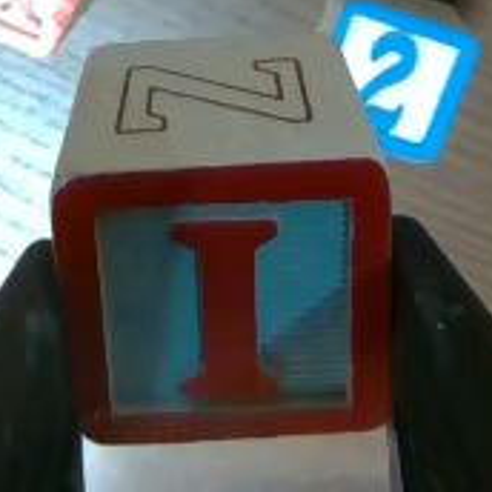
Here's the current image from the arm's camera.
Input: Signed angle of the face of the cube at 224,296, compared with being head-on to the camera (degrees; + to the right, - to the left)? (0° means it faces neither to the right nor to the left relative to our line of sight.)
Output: 1
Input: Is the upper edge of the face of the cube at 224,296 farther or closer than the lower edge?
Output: Closer.
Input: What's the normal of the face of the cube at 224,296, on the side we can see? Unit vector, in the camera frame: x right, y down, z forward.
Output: (0.04, 0.52, -0.85)
